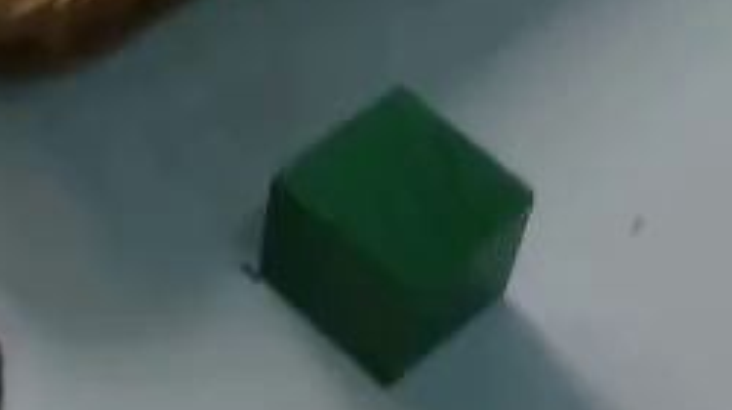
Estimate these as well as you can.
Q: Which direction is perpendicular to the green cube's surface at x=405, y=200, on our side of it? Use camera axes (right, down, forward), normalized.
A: (0.13, -0.56, -0.82)
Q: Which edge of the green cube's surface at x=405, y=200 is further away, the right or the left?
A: Right
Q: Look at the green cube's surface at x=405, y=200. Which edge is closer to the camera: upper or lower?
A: Lower
